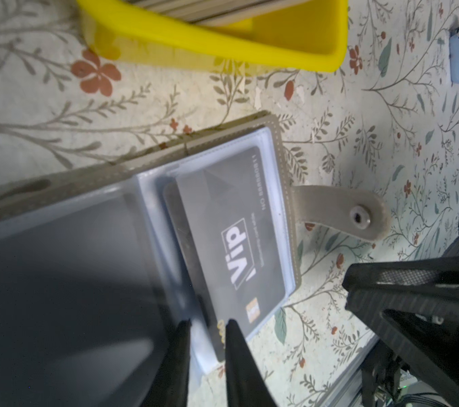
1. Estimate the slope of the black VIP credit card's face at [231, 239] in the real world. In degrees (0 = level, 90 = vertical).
4 deg
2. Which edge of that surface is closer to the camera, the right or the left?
the left edge
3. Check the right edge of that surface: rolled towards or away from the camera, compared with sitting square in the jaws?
away from the camera
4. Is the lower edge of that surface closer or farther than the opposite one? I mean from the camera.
farther
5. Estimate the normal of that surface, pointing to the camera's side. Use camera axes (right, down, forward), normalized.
[0.67, 0.11, -0.73]
